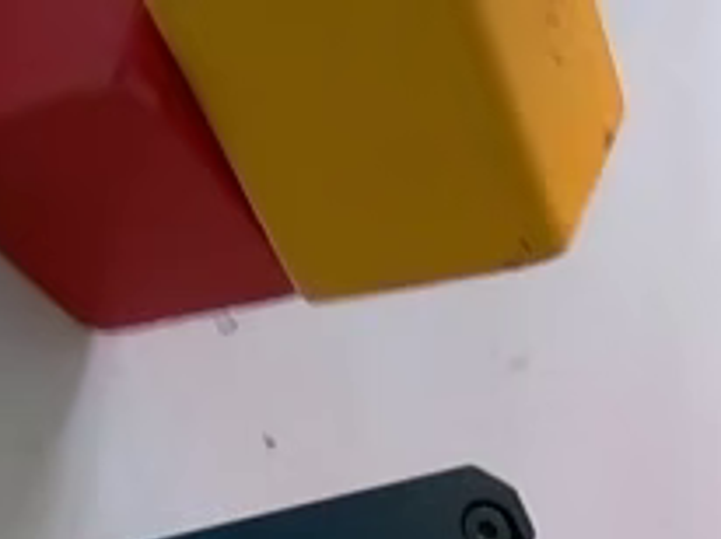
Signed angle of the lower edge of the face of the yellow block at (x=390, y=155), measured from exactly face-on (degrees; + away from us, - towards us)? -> 29
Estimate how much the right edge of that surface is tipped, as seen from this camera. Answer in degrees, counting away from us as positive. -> -18
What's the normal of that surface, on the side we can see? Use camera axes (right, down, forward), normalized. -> (-0.29, 0.52, -0.80)
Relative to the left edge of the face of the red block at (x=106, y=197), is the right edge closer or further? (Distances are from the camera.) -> Closer
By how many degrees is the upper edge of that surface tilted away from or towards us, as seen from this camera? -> 52° towards us
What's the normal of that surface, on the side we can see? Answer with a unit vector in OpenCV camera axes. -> (-0.23, 0.77, -0.60)
